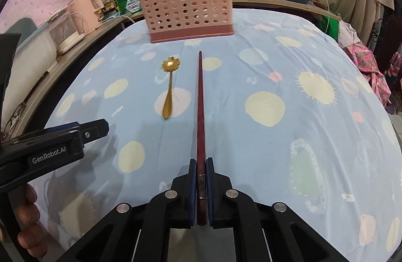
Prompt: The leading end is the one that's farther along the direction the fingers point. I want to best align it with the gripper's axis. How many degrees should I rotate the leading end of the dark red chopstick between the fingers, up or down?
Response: Turn it 36° down

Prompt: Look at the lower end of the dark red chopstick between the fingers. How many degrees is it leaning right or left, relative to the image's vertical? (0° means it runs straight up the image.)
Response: 1° right

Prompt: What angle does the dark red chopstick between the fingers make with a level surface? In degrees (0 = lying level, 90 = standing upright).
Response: 4°

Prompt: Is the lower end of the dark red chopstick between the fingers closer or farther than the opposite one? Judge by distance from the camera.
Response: Closer

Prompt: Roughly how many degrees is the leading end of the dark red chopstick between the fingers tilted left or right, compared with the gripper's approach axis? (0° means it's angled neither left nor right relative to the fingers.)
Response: 1° left

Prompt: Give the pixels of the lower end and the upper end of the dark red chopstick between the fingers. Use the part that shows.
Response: (202,225) and (200,51)

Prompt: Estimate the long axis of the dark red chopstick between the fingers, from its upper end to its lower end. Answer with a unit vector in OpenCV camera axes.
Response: x=0.01, y=0.80, z=-0.60

